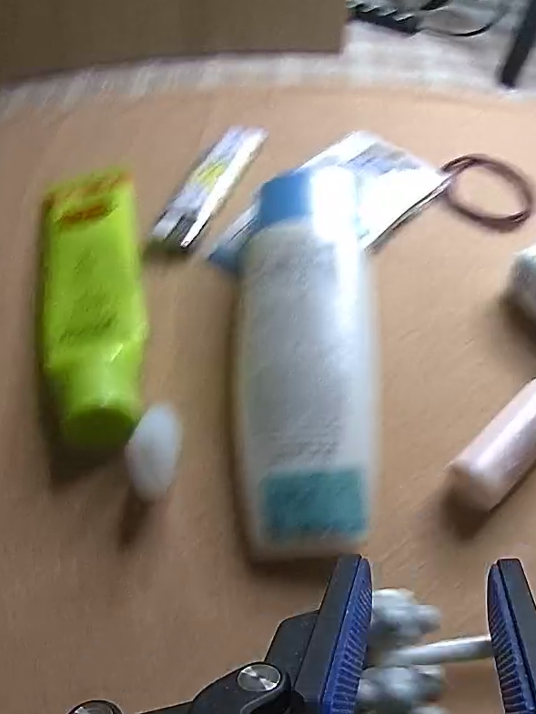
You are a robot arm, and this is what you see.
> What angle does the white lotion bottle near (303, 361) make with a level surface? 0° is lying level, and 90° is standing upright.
8 degrees
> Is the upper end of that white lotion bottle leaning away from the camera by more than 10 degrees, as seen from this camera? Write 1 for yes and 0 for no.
1
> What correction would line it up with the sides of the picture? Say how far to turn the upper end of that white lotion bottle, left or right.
0 degrees
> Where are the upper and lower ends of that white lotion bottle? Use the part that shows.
(307, 166) and (310, 557)
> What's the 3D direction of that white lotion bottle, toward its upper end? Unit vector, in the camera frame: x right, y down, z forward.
(0.01, -0.90, 0.43)
